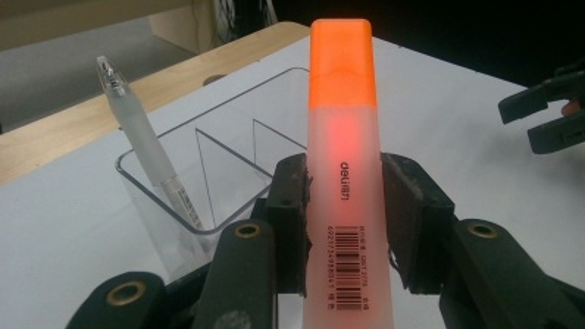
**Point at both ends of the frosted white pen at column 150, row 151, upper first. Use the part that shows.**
column 98, row 57 and column 195, row 232

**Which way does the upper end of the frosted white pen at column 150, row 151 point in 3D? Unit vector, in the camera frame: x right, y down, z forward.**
x=-0.31, y=-0.87, z=-0.38

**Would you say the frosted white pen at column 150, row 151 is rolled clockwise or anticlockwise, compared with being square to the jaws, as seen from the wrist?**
anticlockwise

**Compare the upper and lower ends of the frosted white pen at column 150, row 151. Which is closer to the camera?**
upper

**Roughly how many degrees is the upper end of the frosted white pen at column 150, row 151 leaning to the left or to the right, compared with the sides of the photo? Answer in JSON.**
{"direction": "left", "degrees": 29}

